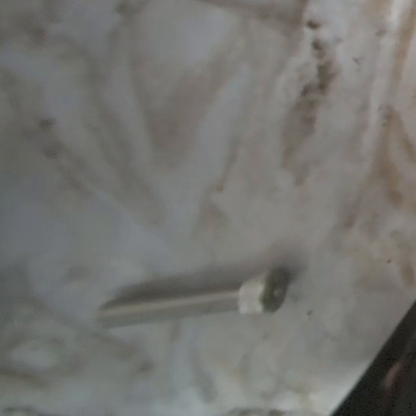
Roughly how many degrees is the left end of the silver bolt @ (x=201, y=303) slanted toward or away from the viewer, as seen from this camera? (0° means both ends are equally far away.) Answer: 45° away.
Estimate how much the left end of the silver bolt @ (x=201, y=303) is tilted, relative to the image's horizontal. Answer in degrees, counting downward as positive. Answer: 8
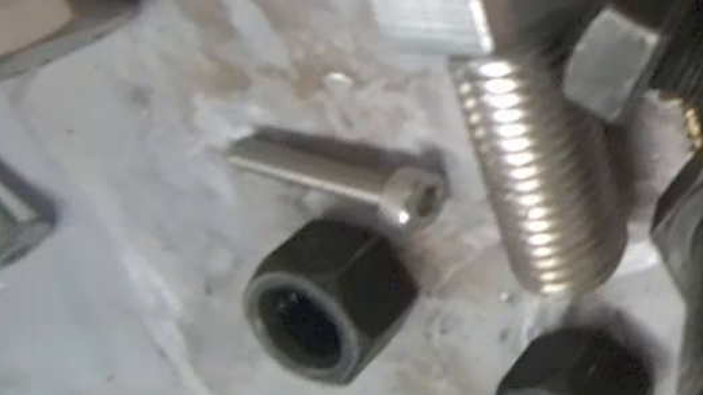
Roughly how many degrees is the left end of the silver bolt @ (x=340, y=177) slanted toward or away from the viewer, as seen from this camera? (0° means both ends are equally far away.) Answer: 42° away.
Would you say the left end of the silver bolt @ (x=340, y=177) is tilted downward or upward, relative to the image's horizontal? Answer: Up.
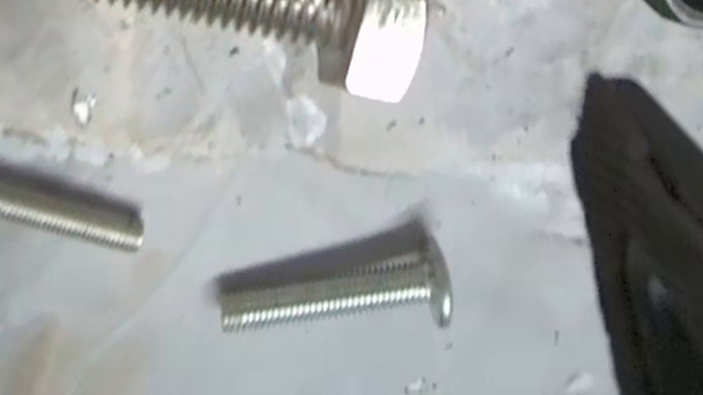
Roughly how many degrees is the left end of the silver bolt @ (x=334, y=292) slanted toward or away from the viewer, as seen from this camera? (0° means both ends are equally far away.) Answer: 7° toward.
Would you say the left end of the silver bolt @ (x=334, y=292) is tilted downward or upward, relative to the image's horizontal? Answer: Down.
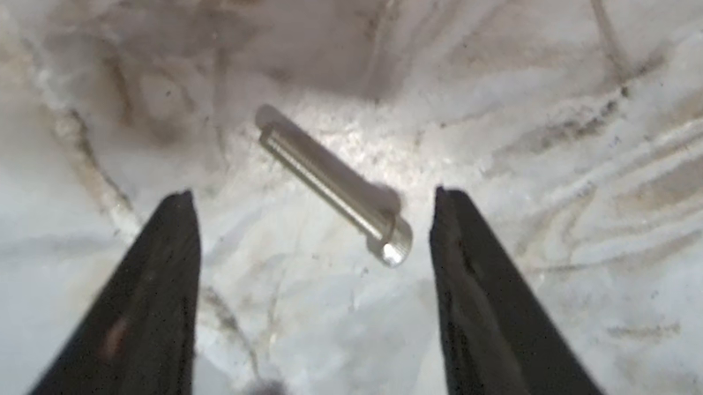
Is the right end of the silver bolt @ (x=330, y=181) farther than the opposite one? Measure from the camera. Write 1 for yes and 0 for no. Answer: 1
